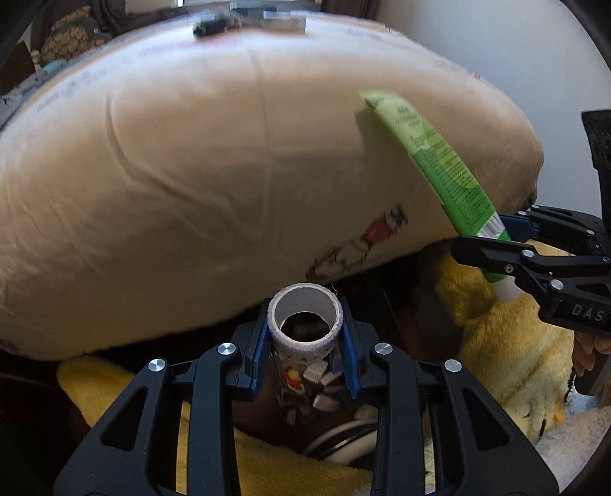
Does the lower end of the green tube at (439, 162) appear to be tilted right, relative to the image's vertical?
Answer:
yes
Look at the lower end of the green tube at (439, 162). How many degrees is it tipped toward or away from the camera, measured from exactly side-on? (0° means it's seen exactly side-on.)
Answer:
toward by 4°
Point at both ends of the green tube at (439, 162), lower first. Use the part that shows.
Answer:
(495, 251) and (367, 85)
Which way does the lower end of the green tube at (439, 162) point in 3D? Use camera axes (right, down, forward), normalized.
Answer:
[0.57, 0.82, -0.11]
